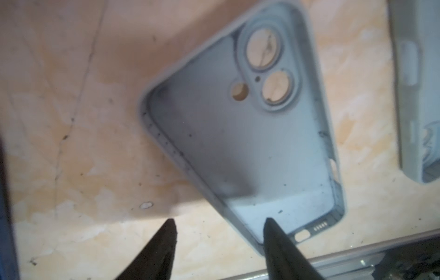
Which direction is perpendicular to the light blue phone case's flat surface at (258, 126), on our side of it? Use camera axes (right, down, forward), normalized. [0.16, 0.46, -0.87]
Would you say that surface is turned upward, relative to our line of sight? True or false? false
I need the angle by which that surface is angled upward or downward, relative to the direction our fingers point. 1 degree down
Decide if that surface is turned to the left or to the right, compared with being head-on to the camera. right
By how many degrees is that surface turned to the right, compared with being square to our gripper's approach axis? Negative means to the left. 8
